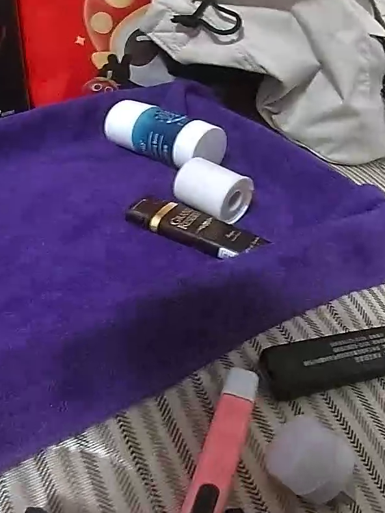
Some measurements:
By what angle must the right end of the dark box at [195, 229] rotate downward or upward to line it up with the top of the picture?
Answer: Turn it 20° up
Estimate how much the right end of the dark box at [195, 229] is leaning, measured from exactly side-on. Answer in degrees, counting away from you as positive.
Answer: -17
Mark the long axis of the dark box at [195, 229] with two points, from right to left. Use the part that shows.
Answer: [262, 256] and [127, 206]
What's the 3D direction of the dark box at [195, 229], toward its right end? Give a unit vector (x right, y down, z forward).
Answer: (0.90, 0.36, -0.27)
